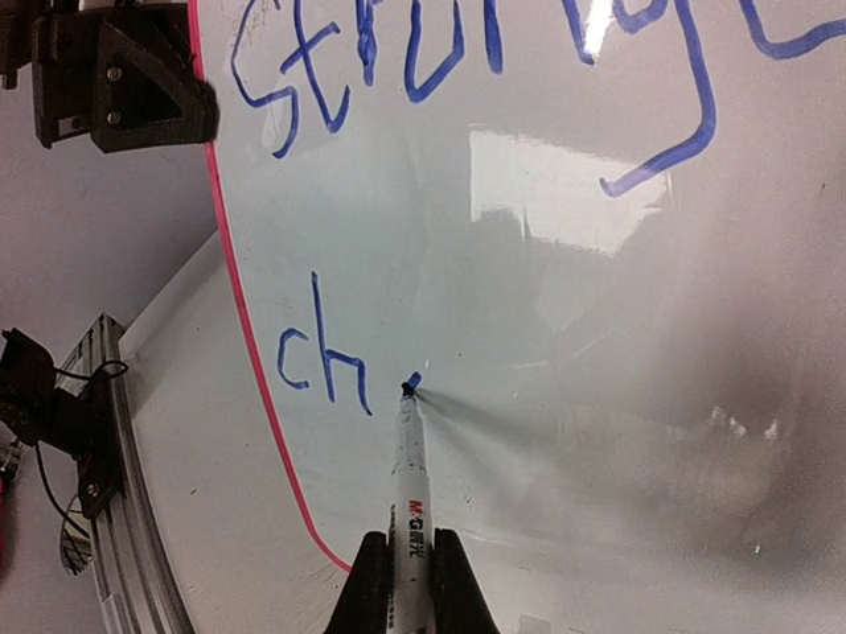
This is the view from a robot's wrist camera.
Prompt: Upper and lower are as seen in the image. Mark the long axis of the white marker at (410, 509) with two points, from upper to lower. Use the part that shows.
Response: (409, 384) and (412, 633)

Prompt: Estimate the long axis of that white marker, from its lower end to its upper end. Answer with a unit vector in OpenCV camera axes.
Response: (-0.03, -0.46, 0.89)

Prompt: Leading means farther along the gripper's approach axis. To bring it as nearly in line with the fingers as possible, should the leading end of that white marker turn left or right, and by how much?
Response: turn it right by 1°

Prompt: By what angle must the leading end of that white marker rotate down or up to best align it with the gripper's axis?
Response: turn it down by 1°

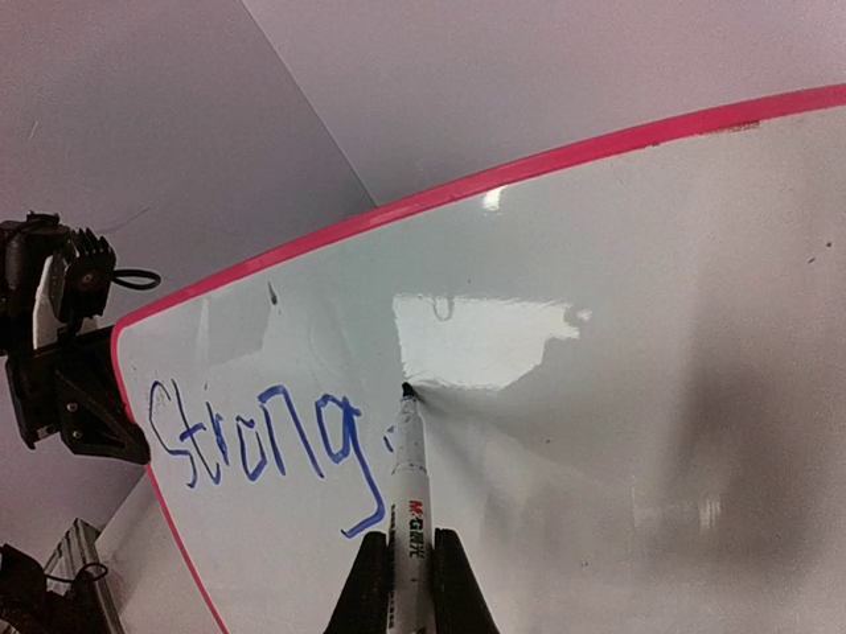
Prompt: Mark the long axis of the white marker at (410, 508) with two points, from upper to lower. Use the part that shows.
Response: (408, 383) and (413, 633)

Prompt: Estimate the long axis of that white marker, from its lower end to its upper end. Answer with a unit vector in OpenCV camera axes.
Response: (-0.04, -0.34, 0.94)

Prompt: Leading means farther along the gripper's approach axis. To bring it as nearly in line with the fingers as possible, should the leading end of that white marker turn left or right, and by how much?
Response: turn it right by 1°

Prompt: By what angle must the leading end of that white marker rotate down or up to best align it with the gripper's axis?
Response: turn it up by 7°

